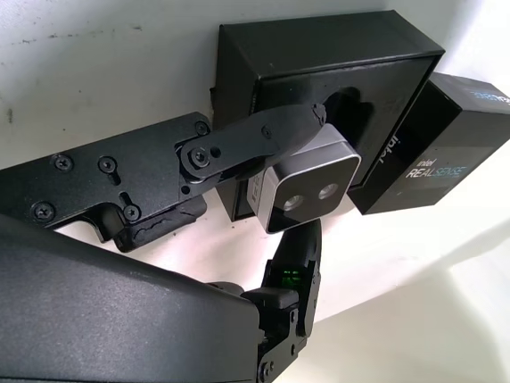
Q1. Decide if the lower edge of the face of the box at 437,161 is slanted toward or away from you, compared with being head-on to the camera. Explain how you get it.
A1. Normal (right, down, forward): x=0.40, y=0.74, z=-0.55
Result: away from me

